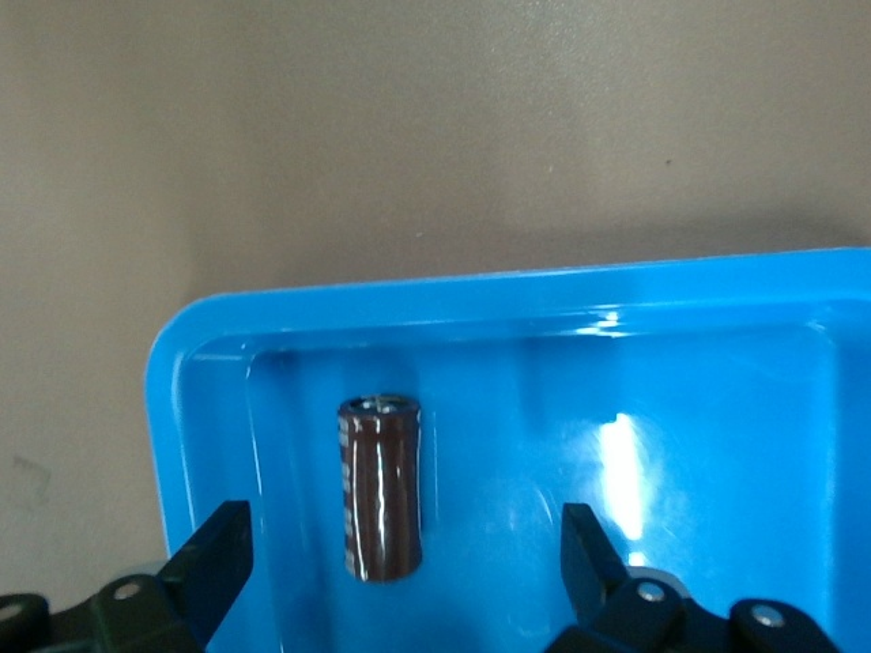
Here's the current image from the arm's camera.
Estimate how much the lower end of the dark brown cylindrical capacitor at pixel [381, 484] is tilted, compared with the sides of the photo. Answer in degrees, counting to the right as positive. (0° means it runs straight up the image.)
1
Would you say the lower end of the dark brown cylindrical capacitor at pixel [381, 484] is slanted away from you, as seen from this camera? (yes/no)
yes
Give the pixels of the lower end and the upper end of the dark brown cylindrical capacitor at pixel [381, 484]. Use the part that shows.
[383, 581] and [379, 395]
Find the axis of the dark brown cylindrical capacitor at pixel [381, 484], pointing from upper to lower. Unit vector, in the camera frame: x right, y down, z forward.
x=0.01, y=0.99, z=0.10
